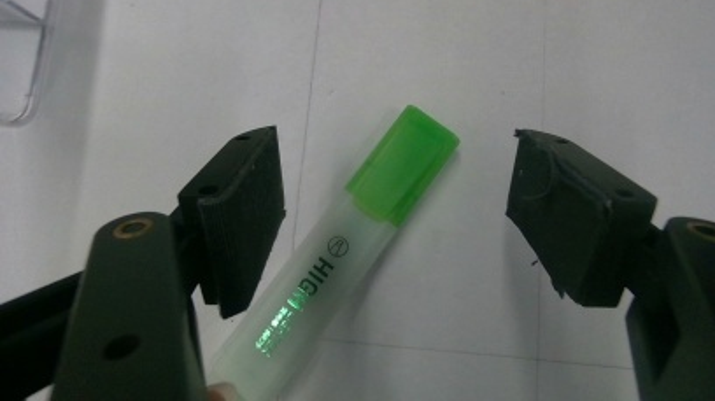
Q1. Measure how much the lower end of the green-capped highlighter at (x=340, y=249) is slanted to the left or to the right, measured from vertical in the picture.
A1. left by 37°

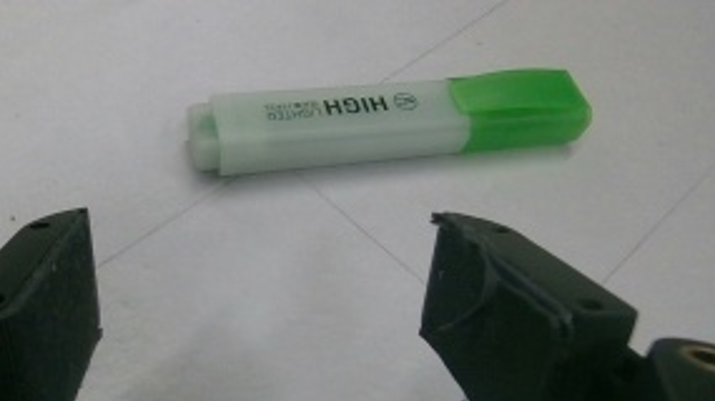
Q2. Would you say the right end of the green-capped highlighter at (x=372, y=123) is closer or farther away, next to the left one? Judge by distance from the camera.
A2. farther away

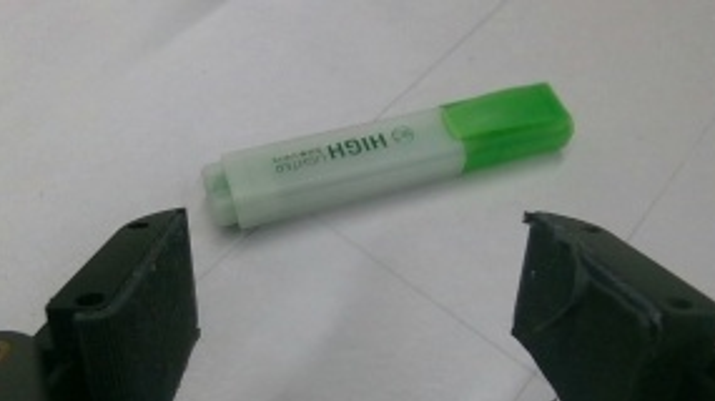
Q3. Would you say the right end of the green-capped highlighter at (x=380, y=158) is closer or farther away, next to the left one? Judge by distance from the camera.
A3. farther away

